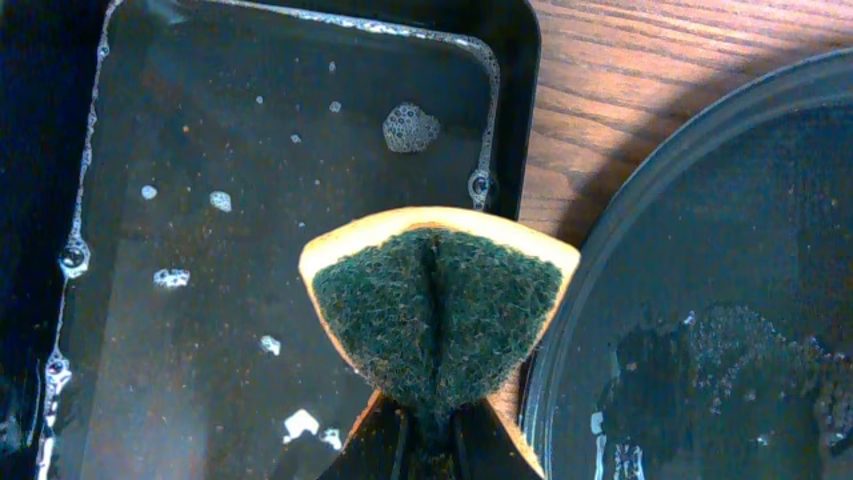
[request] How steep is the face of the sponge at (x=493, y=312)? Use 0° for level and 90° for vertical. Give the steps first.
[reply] Normal (right, down, forward): (-0.02, -0.18, -0.98)
Up: (0.06, -0.01, -1.00)
Result: 11°
